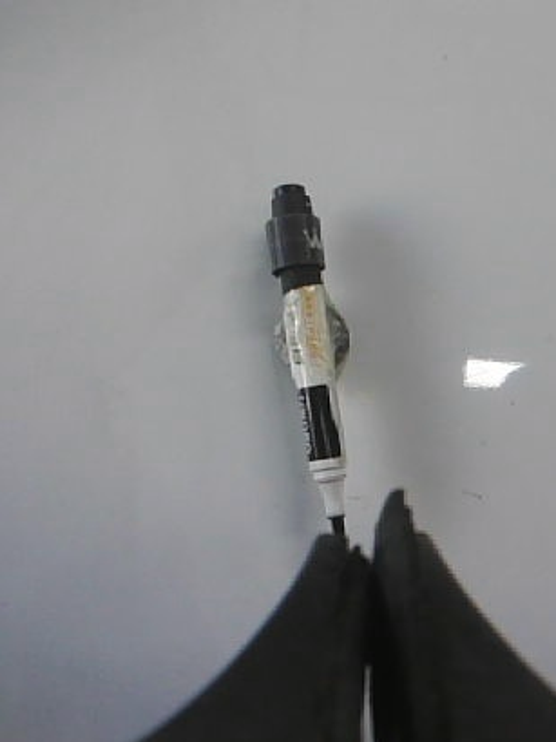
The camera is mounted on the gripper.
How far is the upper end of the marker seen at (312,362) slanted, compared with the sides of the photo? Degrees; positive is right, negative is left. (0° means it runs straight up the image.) -9
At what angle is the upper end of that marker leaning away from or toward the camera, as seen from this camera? away from the camera by 7 degrees
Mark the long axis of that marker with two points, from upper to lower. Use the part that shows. (284,185) and (339,535)
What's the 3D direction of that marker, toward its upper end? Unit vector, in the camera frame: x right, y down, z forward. [-0.15, -0.98, 0.11]
